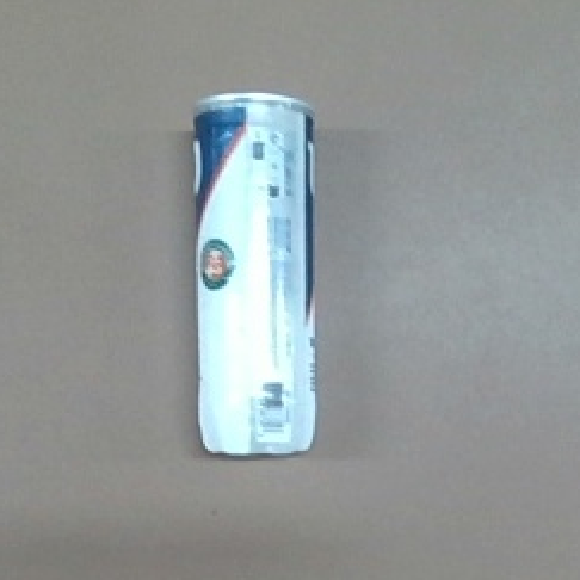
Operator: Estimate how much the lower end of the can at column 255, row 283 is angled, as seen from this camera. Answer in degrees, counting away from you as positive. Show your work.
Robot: Ends: lower column 259, row 455; upper column 251, row 93
Axis, upper to lower (right, down, forward): (0.01, 1.00, -0.09)
Result: -6
